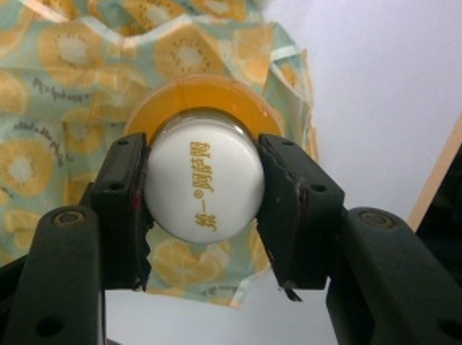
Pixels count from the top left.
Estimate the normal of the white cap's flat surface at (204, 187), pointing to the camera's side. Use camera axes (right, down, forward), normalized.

[0.09, 0.24, -0.97]

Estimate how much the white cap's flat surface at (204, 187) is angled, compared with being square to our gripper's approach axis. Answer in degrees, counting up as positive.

7

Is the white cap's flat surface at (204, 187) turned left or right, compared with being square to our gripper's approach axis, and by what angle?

4 degrees left

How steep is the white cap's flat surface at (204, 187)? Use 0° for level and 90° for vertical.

4 degrees

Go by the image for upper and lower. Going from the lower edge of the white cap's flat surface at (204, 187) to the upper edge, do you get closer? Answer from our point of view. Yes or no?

Yes

